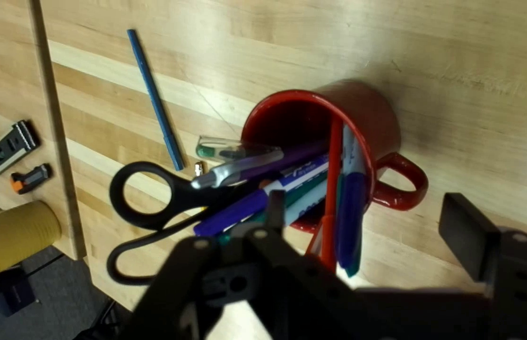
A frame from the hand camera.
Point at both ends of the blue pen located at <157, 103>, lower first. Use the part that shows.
<181, 170> and <130, 29>
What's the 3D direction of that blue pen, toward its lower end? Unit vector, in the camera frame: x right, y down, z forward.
x=0.29, y=0.94, z=0.18
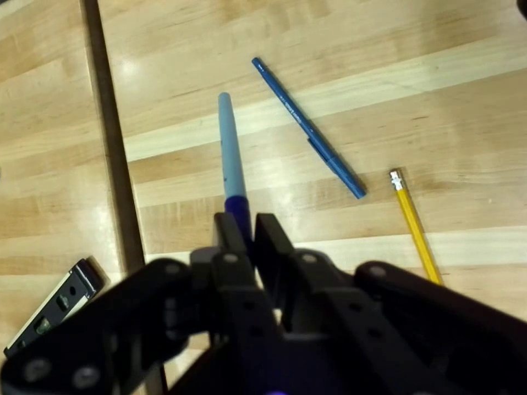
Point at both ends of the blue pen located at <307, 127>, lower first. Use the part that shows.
<361, 197> and <253, 58>
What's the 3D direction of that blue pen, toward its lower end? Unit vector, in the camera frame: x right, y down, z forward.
x=0.56, y=0.82, z=-0.12
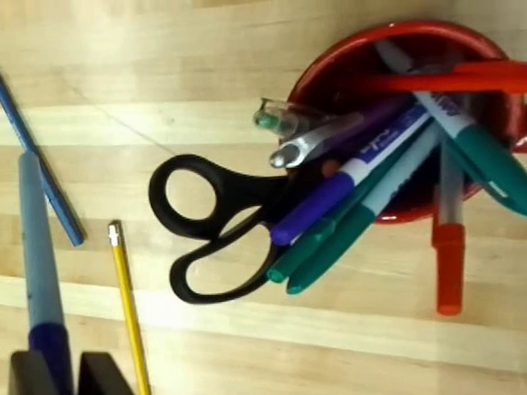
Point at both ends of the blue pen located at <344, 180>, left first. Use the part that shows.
<274, 243> and <424, 107>
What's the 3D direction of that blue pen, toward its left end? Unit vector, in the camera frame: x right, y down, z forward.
x=-0.58, y=0.55, z=-0.60
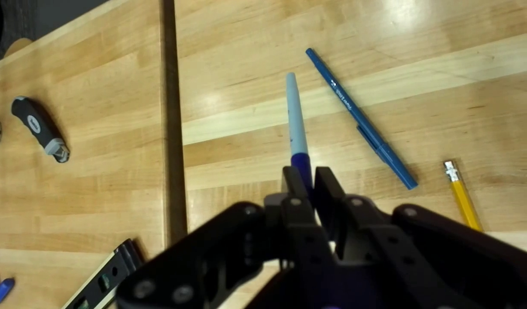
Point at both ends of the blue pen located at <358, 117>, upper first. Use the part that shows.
<307, 49> and <412, 188>
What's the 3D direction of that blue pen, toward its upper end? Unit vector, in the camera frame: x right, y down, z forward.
x=-0.47, y=-0.81, z=0.34
